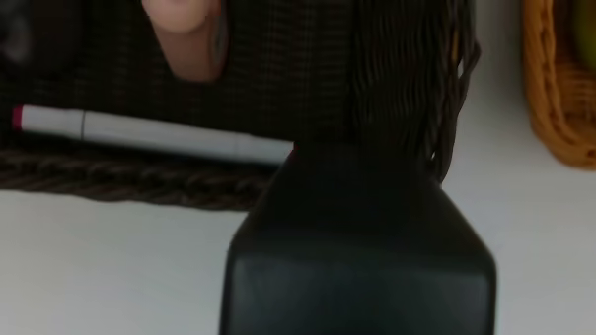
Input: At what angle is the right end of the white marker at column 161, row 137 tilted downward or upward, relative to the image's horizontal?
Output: Down by 8°.
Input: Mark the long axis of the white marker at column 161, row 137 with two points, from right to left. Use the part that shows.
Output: column 292, row 156 and column 13, row 115
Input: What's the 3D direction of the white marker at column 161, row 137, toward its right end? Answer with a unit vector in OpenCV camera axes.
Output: (0.99, 0.14, 0.01)
